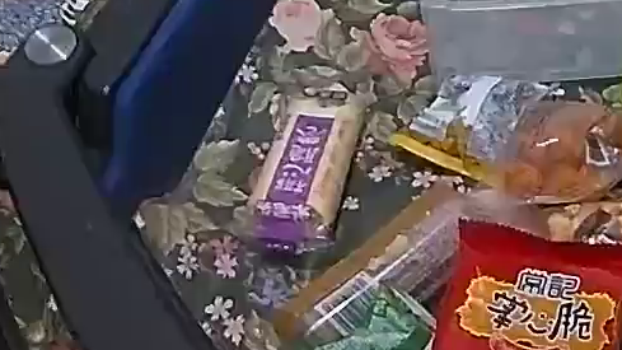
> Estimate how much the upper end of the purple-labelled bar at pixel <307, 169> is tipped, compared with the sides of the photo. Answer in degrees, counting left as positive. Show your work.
Ends: upper <340, 90>; lower <276, 248>
Result: -22
